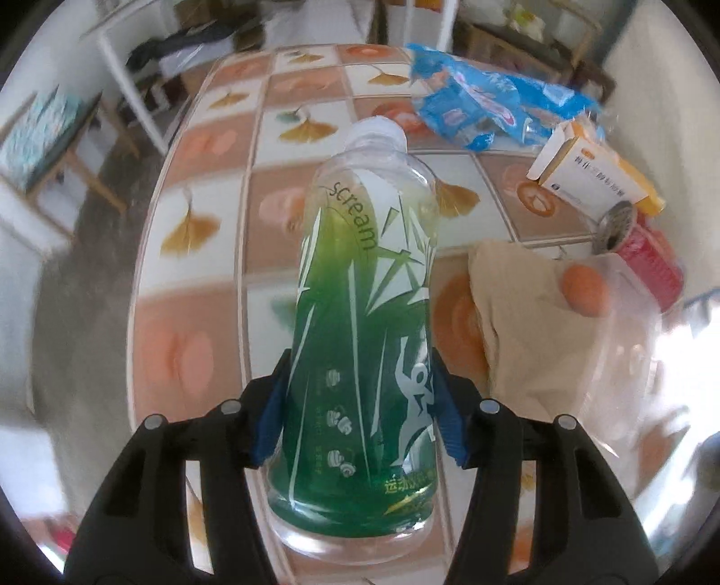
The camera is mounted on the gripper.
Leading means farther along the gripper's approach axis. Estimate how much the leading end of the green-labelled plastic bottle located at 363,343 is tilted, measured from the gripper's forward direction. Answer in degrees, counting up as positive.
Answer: 54
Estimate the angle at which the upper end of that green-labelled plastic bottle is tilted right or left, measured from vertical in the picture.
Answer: 4° right.
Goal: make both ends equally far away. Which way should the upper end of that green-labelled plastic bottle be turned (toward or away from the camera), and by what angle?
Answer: Turn it 19° toward the camera.
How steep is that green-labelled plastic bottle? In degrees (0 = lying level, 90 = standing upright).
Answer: 1°.
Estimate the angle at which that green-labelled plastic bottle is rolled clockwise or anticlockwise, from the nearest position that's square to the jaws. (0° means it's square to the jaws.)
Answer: 4° clockwise.
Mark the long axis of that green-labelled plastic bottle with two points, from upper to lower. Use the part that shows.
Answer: 375,116 and 348,564
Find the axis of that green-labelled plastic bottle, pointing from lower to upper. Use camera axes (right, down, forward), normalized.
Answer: x=0.06, y=-0.94, z=0.33
